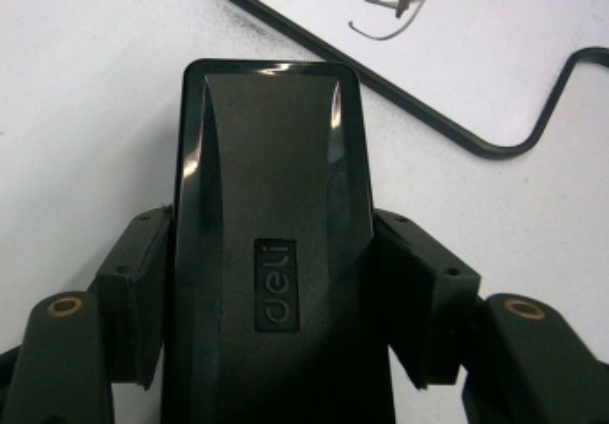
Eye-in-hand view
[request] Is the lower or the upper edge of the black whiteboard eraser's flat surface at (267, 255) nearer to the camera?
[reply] Lower
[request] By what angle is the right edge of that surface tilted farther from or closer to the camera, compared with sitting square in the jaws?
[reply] Farther by 2°
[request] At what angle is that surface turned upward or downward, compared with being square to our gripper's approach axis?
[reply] Up by 35°
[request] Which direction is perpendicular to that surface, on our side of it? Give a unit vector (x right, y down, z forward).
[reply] (0.20, -0.30, -0.93)
